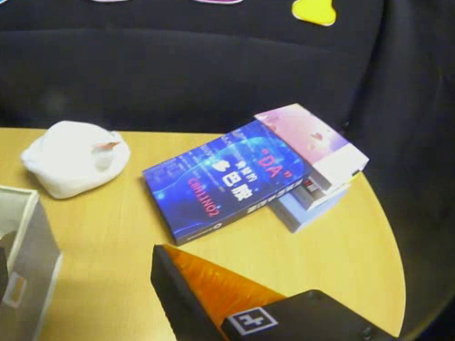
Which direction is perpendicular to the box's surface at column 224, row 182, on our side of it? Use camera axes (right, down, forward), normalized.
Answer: x=-0.01, y=-0.62, z=-0.79
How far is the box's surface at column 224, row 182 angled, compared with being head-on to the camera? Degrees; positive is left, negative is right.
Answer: 1
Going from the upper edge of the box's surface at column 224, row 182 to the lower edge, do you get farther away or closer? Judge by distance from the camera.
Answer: closer
